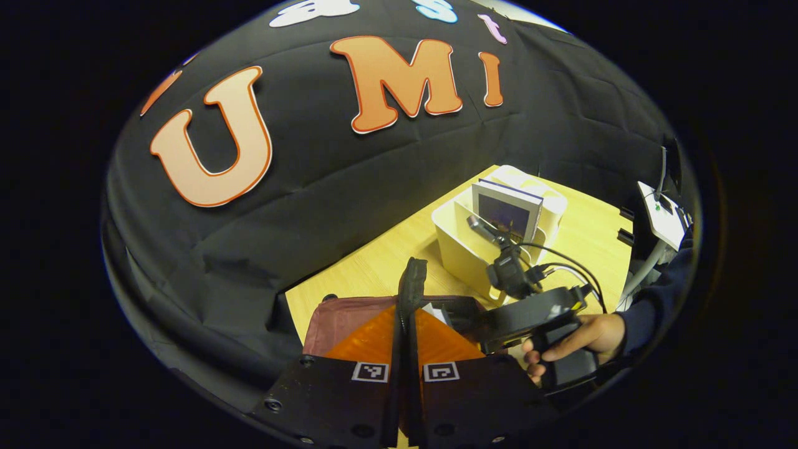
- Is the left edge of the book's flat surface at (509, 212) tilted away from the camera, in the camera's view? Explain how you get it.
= Normal (right, down, forward): [-0.73, 0.59, -0.34]
Result: Yes.
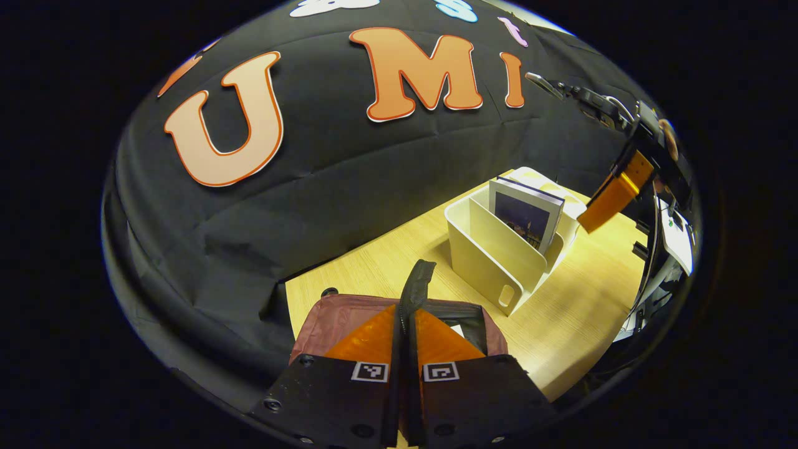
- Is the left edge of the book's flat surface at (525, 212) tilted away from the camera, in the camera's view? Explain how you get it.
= Normal (right, down, forward): [-0.79, 0.54, -0.27]
Result: Yes.
